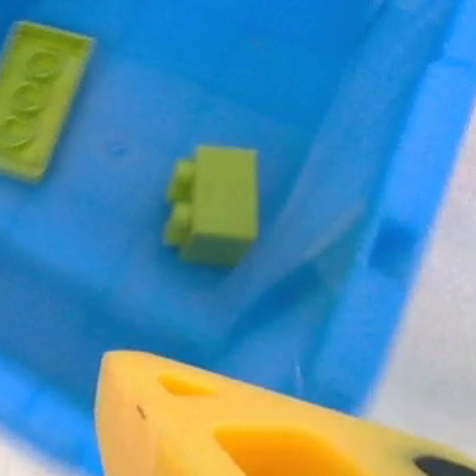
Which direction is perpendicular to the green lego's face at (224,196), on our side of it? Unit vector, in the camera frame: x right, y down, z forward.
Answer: [0.24, -0.21, -0.95]
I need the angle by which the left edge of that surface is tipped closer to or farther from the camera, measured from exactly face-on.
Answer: Closer by 13°.
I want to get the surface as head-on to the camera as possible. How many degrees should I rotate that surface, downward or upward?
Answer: Turn it down by 15°.
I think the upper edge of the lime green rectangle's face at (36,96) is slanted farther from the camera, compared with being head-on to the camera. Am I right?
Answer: Yes.
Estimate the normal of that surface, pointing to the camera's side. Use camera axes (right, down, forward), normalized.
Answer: [0.27, -0.26, -0.93]
